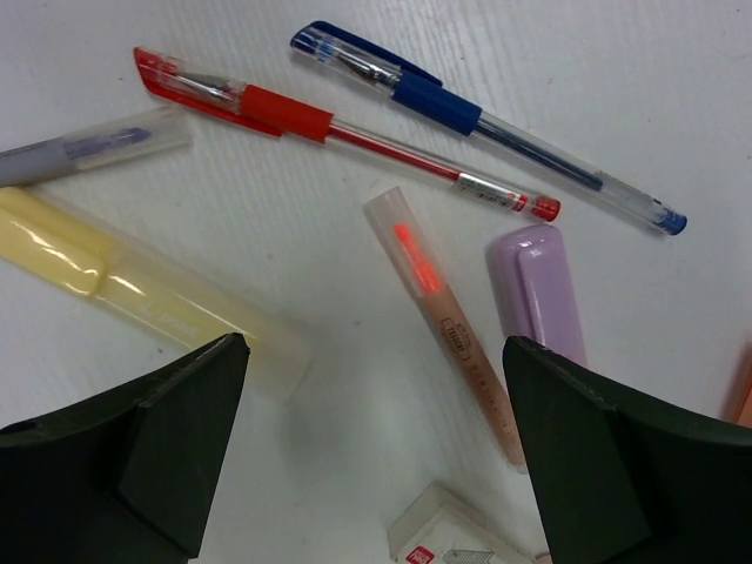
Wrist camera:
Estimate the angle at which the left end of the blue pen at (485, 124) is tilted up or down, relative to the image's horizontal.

Up by 28 deg

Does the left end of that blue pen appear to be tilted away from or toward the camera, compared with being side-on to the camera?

Toward

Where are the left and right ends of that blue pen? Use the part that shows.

(296, 27) and (683, 229)

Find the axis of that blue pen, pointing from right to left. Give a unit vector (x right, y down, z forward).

x=-0.90, y=-0.40, z=-0.15

